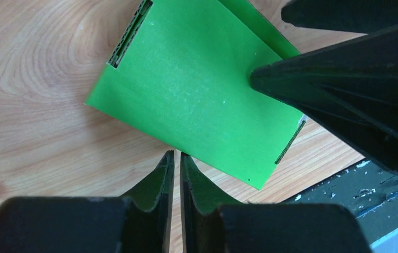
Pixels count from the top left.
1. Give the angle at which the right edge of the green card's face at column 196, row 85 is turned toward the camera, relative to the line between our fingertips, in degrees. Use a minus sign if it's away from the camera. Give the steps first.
Normal (right, down, forward): x=0.36, y=0.28, z=-0.89
Line between the fingertips: x=1.00, y=0.01, z=0.10
Result: -16
